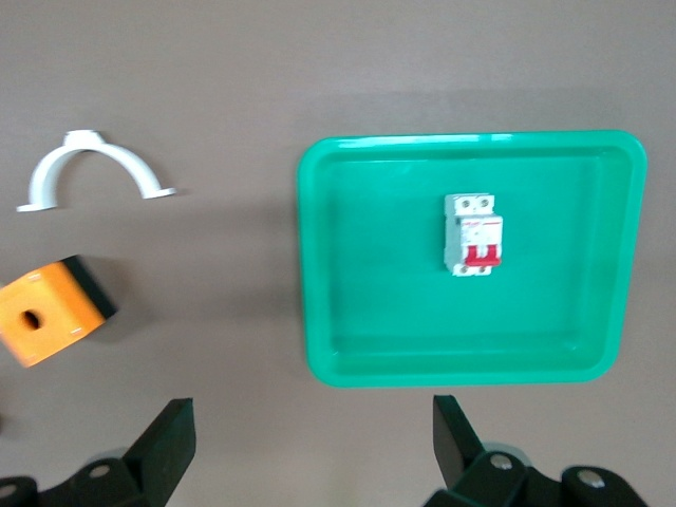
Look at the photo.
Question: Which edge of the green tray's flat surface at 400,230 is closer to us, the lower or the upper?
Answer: upper

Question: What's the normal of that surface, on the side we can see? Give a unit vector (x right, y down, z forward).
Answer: (-0.02, 0.24, -0.97)

